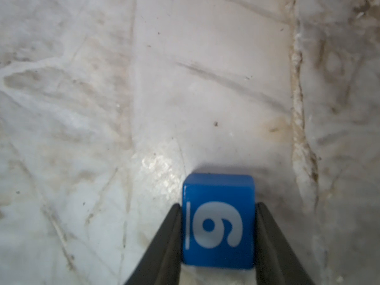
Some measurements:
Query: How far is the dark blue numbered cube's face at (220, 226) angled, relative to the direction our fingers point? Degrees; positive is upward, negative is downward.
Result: 34
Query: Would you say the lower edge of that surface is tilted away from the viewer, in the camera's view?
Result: Yes.
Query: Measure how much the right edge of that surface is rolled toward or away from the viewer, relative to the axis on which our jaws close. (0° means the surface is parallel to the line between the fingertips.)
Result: 4° toward the viewer.
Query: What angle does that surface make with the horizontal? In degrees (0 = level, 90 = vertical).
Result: 4°.
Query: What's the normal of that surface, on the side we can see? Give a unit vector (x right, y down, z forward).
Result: x=-0.20, y=0.09, z=-0.98
